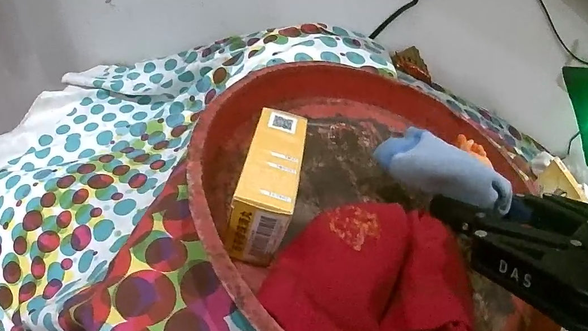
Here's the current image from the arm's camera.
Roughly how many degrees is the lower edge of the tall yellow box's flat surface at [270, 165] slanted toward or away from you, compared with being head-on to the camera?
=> Toward by 48 degrees.
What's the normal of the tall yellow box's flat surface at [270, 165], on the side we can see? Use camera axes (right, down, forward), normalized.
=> (0.26, -0.72, -0.64)
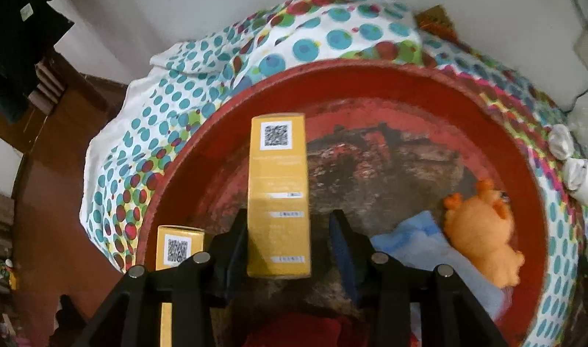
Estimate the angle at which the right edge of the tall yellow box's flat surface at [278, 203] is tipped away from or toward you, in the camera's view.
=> Toward by 6 degrees.
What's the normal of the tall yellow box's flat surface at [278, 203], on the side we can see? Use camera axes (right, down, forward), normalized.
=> (-0.03, -0.30, -0.95)
